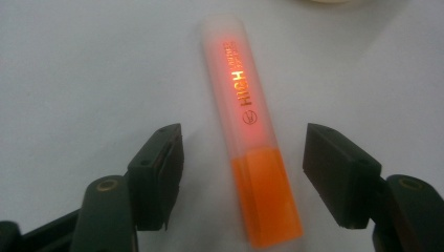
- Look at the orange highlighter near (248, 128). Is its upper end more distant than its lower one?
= yep
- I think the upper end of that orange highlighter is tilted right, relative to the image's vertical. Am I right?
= nope
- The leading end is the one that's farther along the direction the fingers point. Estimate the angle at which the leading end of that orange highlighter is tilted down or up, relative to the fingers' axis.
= 56° up
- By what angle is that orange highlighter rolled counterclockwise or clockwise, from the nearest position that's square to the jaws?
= 15° counterclockwise
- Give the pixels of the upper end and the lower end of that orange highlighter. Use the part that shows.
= (218, 17) and (279, 244)
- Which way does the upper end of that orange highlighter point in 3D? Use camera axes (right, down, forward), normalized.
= [-0.22, -0.93, 0.28]
